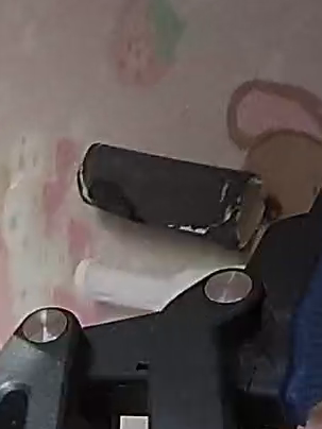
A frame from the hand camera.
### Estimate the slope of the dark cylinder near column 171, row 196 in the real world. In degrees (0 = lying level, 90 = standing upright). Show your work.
Ends: right column 266, row 216; left column 77, row 171
Axis, left to right (right, down, forward): (0.81, 0.17, -0.56)
Up: (-0.53, -0.34, -0.78)
Result: 3 degrees.

